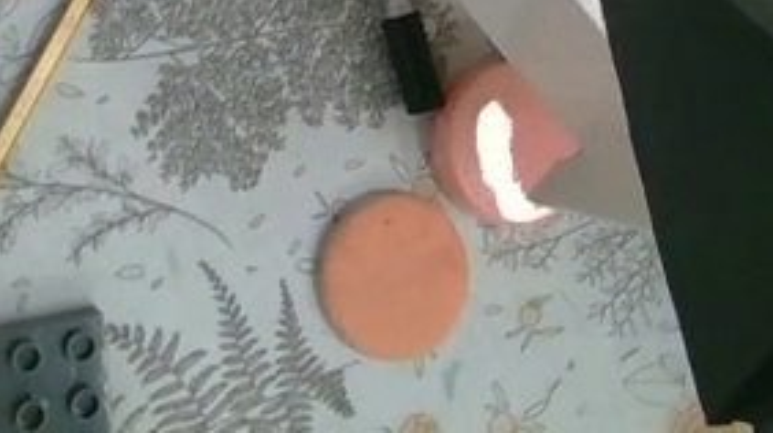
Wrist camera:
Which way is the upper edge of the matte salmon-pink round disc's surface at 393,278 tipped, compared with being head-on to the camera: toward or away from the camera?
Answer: Toward
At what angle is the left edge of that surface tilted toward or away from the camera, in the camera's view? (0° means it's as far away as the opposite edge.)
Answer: 25° toward
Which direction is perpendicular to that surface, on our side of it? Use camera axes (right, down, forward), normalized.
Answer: x=0.42, y=0.10, z=-0.90
